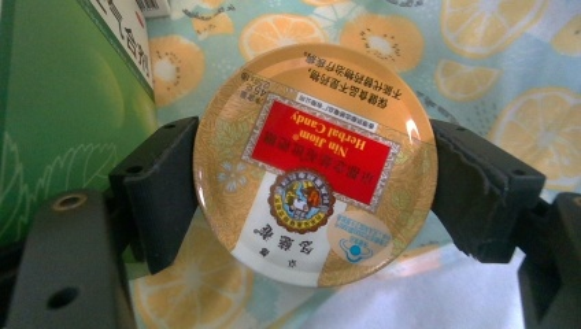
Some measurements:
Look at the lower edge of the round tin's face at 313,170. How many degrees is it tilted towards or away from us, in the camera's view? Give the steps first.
Normal (right, down, forward): x=0.01, y=-0.08, z=-1.00
Result: 3° towards
